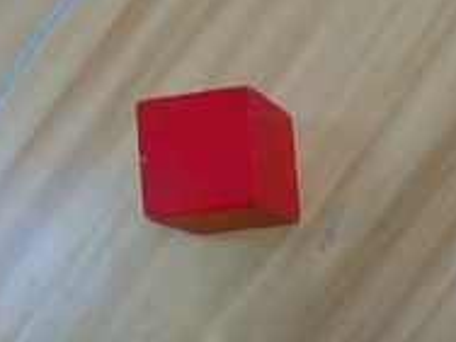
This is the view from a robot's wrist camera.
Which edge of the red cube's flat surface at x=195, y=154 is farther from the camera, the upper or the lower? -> Upper
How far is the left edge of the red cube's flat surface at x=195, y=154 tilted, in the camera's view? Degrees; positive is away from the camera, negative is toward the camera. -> 25
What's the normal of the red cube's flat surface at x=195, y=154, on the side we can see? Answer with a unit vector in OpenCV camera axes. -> (-0.38, -0.18, -0.90)
